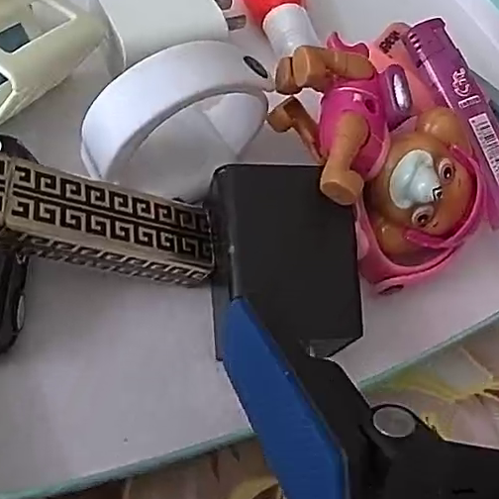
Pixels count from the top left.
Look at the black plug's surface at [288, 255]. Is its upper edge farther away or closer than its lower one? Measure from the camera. farther away
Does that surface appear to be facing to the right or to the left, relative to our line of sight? to the right
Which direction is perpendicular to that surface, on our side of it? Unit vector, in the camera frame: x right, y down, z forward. (0.28, -0.31, -0.91)
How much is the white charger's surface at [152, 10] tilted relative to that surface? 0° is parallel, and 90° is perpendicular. 8 degrees
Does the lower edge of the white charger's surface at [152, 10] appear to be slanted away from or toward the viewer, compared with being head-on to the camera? toward the viewer
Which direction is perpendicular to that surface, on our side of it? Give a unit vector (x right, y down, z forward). (0.24, -0.44, -0.87)
